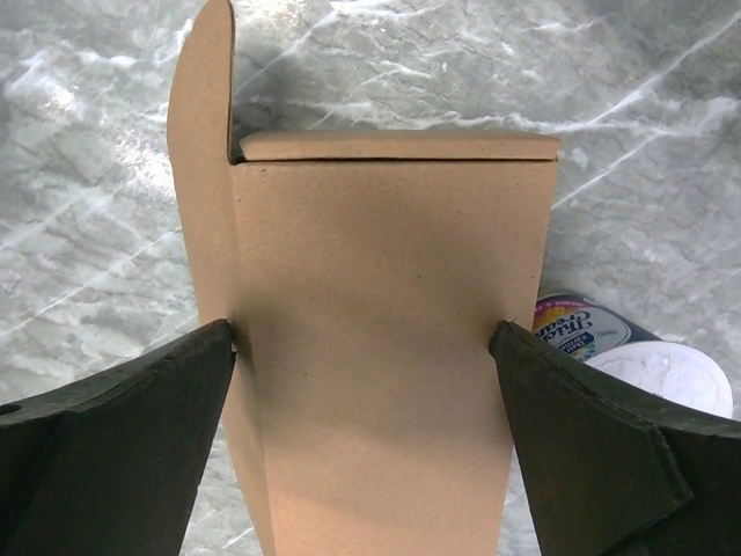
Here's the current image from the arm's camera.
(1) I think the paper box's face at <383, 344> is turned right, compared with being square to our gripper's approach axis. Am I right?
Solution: Yes.
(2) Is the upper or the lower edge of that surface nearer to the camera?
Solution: Upper.
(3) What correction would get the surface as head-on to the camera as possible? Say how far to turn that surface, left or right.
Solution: Turn it 10° left.
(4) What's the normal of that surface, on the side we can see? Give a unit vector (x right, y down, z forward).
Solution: x=0.12, y=0.38, z=-0.92
